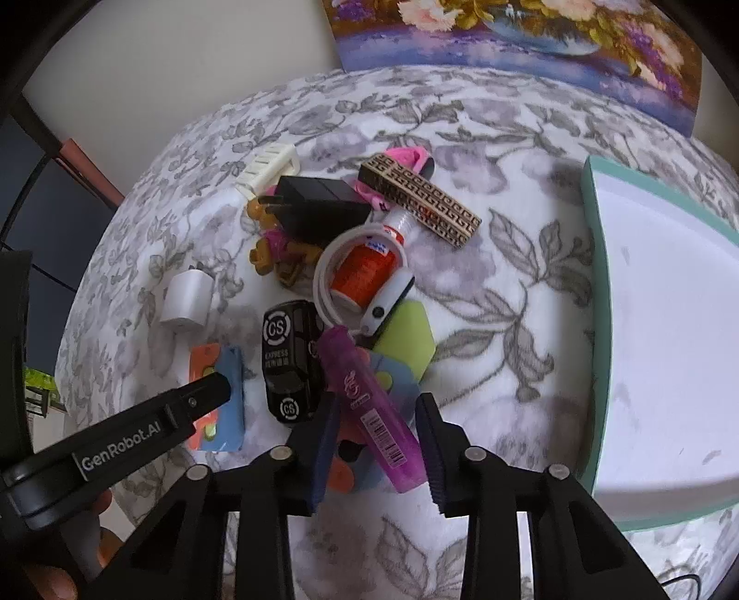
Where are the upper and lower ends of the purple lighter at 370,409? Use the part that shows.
324,331 and 419,485
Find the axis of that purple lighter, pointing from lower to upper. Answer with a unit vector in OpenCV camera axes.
x=-0.51, y=-0.74, z=0.44
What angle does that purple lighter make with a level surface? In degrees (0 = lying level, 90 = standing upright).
3°.
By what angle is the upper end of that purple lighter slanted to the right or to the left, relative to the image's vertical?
Left by 32°.
